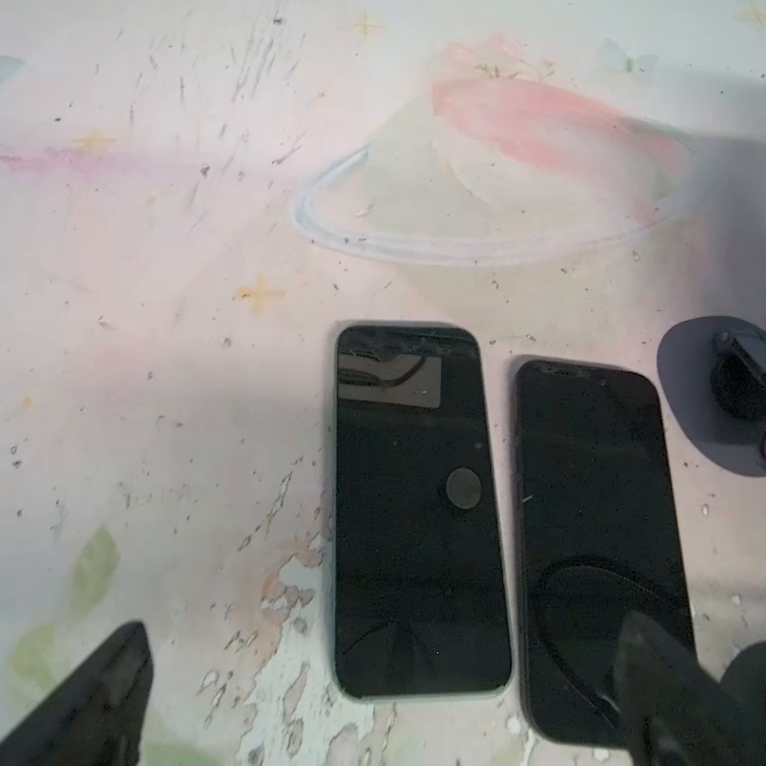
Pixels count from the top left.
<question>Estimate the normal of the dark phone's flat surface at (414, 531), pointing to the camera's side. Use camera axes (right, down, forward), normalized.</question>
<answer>(0.11, -0.36, -0.92)</answer>
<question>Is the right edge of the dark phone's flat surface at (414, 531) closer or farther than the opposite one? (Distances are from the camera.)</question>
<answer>Farther.</answer>
